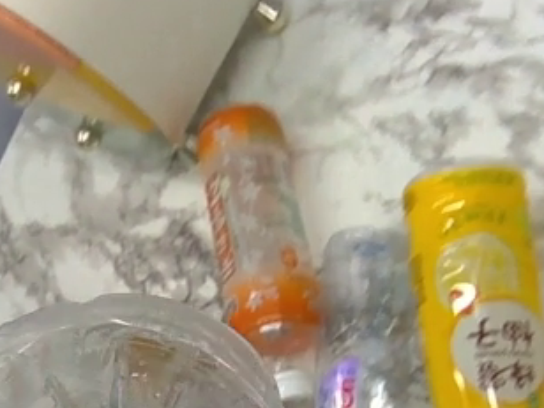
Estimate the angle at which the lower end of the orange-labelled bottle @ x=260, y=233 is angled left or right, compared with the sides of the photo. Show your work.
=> Ends: lower x=282, y=357; upper x=238, y=104
Result: right by 10°
